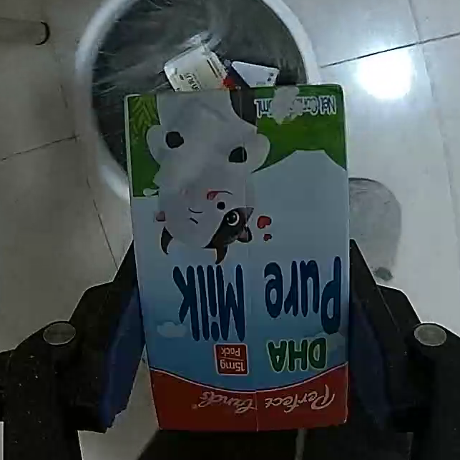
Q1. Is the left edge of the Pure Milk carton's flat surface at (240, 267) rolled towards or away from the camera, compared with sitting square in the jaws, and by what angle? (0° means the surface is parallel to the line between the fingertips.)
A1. Away by 3°.

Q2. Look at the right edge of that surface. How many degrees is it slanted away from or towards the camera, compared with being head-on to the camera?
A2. Towards by 3°.

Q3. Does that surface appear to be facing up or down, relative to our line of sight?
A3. Down.

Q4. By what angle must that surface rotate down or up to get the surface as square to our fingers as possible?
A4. Turn it down by 16°.

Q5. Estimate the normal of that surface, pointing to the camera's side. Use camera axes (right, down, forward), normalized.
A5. [-0.08, 0.17, -0.98]

